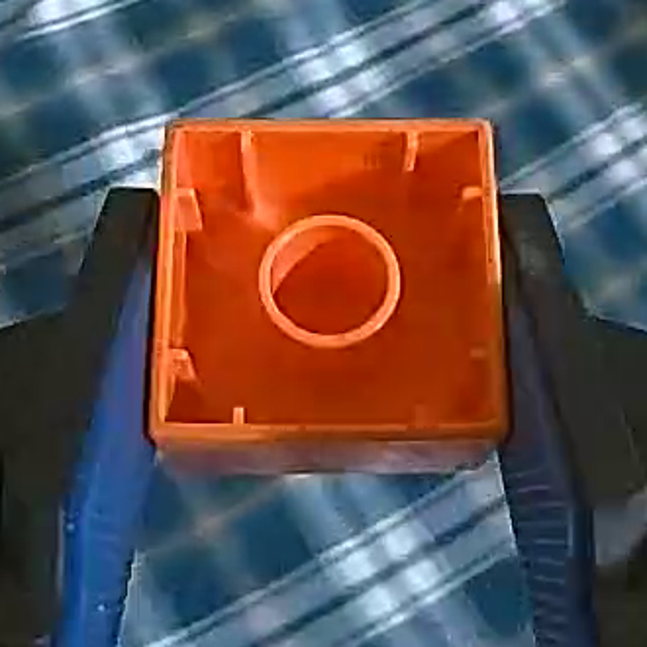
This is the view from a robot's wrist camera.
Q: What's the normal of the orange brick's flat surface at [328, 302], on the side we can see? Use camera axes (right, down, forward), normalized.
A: [0.00, -0.21, -0.98]
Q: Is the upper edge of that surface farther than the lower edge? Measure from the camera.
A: yes
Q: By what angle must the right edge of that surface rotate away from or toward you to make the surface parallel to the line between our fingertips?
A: turn it away from me by 1°
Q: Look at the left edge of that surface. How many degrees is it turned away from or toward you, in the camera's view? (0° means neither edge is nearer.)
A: 0°
